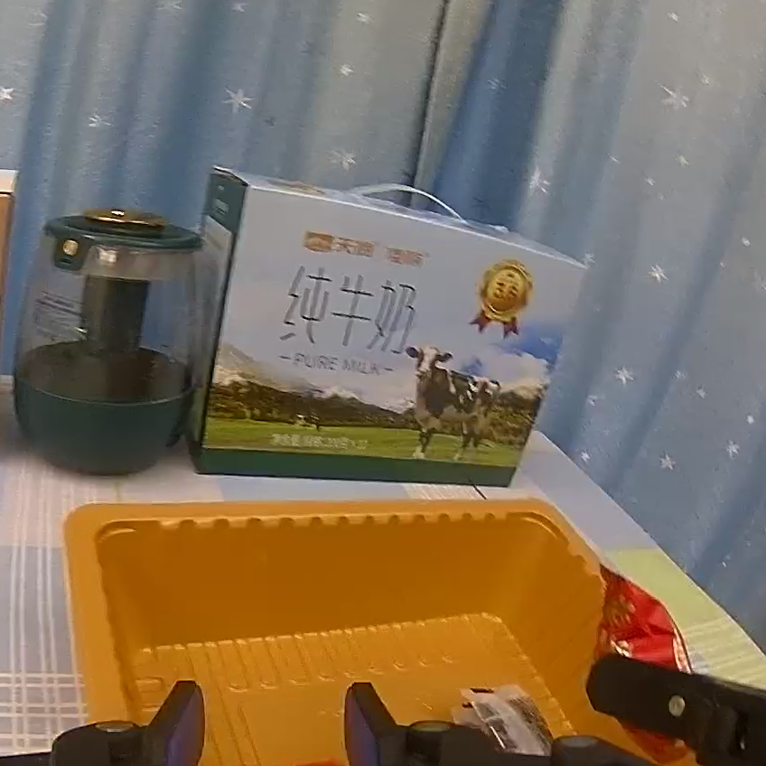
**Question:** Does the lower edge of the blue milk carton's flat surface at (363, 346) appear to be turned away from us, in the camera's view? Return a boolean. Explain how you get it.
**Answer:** Normal (right, down, forward): [0.39, 0.37, -0.84]
Result: True

